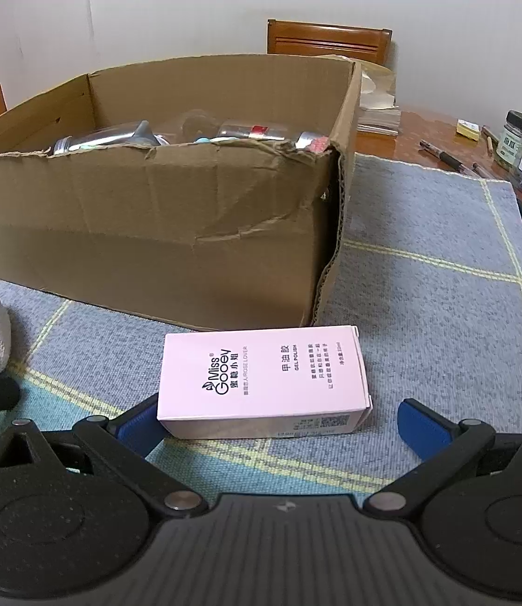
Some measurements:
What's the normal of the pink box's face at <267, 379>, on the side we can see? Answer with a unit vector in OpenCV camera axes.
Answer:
(-0.06, -0.59, -0.80)
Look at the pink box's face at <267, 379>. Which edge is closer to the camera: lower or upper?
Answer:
Lower
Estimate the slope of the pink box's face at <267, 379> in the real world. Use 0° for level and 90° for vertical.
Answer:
6 deg
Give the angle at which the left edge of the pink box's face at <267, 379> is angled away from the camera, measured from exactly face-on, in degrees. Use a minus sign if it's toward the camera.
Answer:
3
